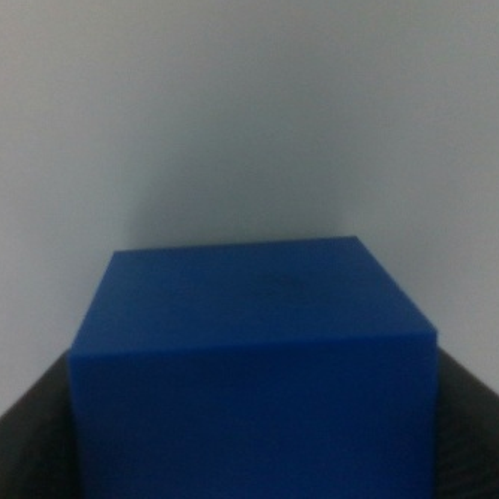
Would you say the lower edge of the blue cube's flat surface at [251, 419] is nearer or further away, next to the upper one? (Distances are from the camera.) Further away.
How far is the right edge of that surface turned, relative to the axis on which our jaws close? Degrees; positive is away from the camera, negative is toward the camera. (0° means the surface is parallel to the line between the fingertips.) 7
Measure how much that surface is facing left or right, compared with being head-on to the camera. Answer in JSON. {"direction": "right", "degrees": 9}
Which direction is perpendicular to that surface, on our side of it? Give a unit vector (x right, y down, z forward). [0.14, 0.17, -0.98]
